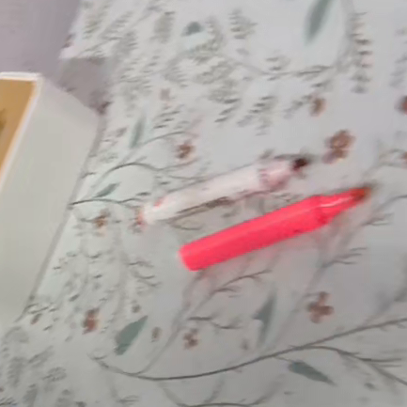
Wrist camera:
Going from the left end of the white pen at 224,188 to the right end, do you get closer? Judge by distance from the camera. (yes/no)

yes

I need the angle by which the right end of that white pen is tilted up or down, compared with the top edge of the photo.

18° up

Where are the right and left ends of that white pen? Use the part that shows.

311,161 and 139,215

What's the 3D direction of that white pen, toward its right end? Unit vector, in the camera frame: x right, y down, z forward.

(0.72, -0.20, -0.66)

